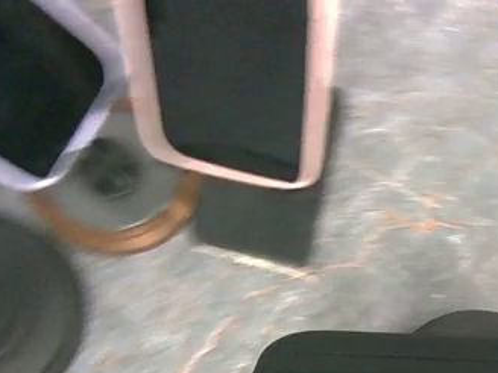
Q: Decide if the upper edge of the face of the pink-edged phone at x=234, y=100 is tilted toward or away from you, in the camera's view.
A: toward me
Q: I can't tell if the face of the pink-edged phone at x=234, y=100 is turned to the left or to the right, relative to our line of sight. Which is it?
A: to the left
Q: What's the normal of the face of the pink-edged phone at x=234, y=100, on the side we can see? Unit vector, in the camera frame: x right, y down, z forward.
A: (-0.29, 0.60, -0.74)
